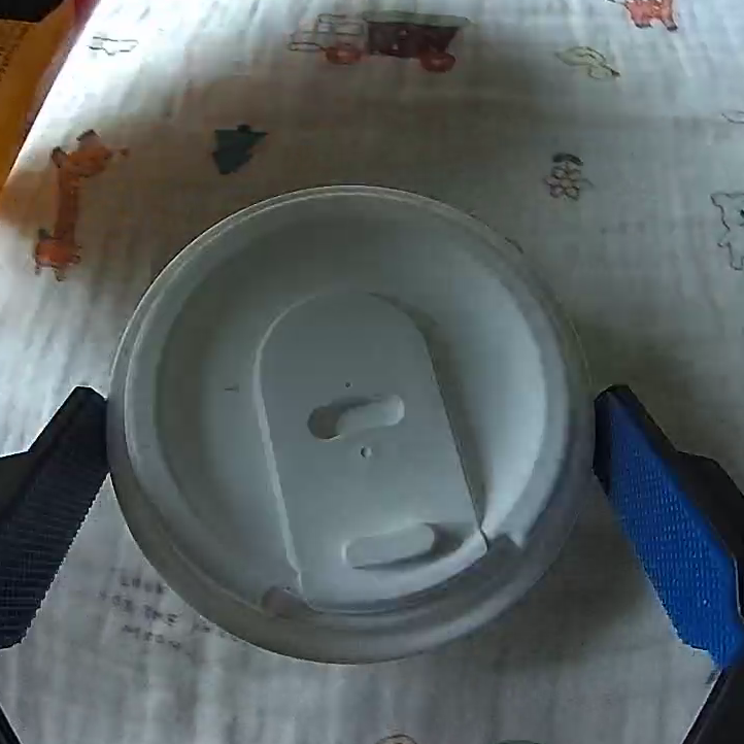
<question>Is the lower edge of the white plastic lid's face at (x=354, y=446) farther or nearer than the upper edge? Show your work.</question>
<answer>Normal (right, down, forward): (0.01, -0.29, -0.96)
Result: nearer</answer>
